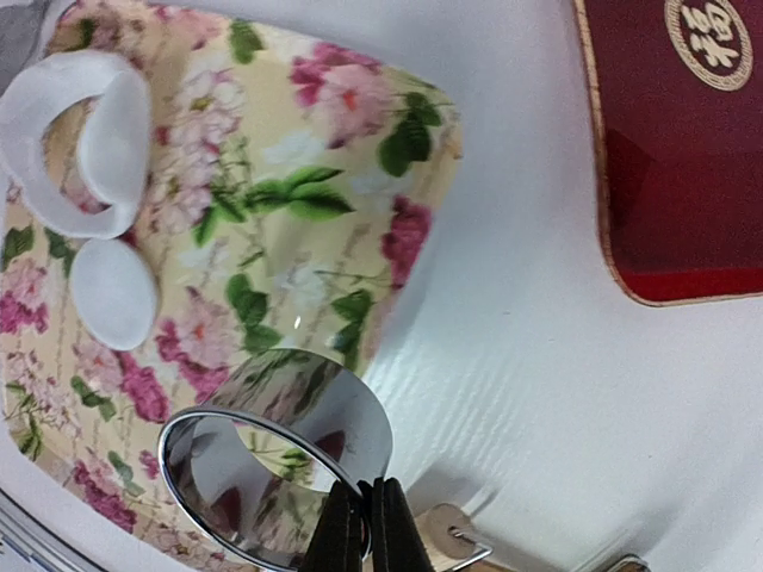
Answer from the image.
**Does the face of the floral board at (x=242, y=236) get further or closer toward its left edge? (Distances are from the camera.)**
Further.

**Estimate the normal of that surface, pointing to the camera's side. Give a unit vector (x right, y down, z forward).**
(-0.08, 0.22, -0.97)

